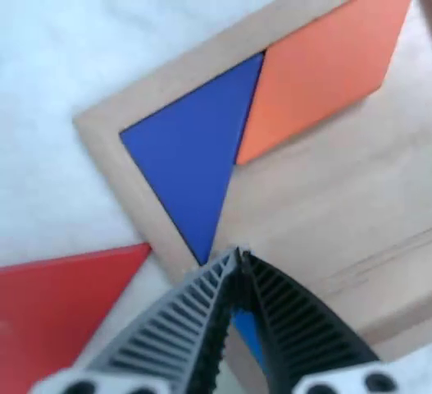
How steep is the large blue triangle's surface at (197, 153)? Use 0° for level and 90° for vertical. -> 4°
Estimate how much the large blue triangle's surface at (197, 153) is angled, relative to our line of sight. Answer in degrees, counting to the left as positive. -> 13
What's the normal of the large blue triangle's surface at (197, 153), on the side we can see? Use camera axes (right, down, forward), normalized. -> (-0.17, 0.23, -0.96)
